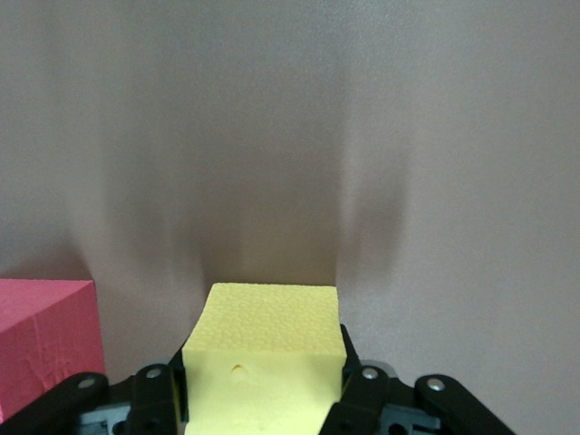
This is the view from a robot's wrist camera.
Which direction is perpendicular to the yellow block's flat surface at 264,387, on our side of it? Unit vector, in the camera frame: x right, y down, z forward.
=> [0.04, 0.20, -0.98]
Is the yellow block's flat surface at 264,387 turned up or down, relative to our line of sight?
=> down
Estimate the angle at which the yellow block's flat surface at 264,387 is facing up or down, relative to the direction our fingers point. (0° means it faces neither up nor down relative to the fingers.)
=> down by 7°
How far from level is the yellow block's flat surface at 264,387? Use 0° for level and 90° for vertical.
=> 6°
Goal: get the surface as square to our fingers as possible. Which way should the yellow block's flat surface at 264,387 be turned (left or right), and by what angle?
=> turn it left by 3°
